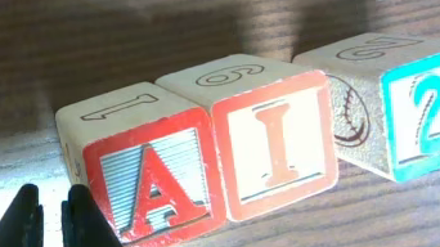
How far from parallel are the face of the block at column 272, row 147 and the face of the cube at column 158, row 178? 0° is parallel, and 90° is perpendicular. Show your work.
Normal (right, down, forward): [0.53, 0.21, -0.82]
Other normal: [0.51, 0.18, -0.84]
Result: 2°
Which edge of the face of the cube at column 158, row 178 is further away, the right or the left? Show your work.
Normal (right, down, forward): [0.51, 0.18, -0.84]
Result: The right edge
